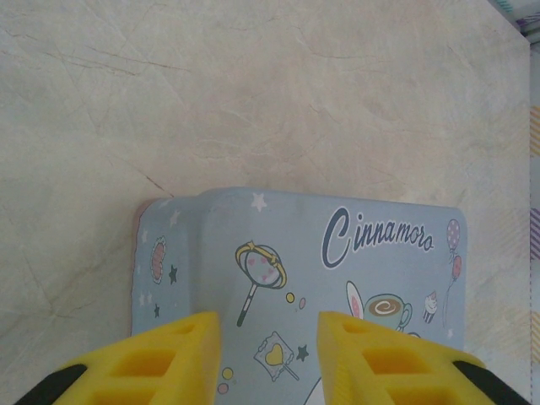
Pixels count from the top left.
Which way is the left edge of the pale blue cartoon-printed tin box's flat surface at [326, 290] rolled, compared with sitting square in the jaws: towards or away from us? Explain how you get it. Normal (right, down, forward): (0.59, 0.00, -0.81)
Line between the fingertips: (1.00, -0.01, 0.01)
Result: Towards us.
